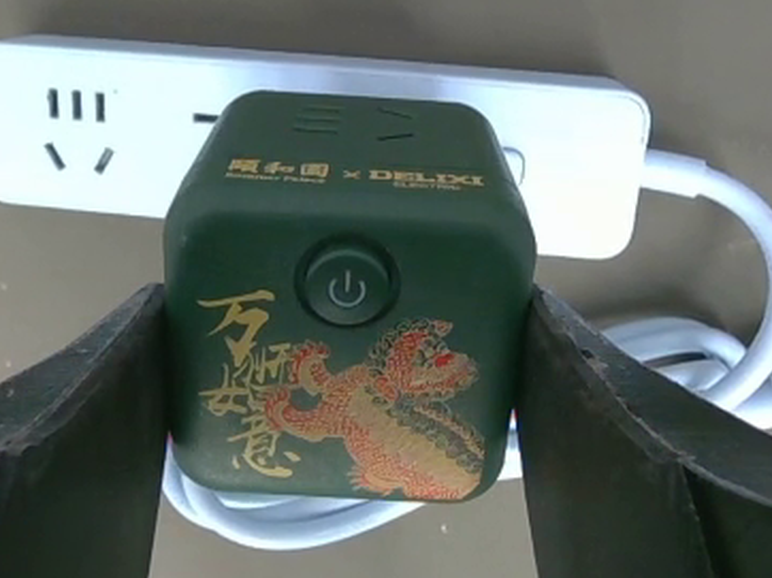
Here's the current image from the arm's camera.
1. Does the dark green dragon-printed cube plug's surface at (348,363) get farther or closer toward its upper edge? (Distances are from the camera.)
closer
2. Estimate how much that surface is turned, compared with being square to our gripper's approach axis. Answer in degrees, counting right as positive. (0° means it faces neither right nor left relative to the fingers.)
0
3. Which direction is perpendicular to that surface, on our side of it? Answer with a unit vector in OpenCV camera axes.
[0.03, 0.42, -0.91]
